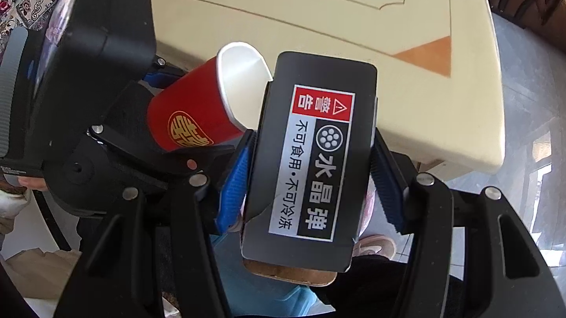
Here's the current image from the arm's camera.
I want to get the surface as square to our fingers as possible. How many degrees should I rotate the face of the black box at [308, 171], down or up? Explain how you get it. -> Normal (right, down, forward): (-0.11, -0.01, -0.99)
Fingers: (0.10, -0.58, 0.81)
Result: Turn it 36 degrees down.
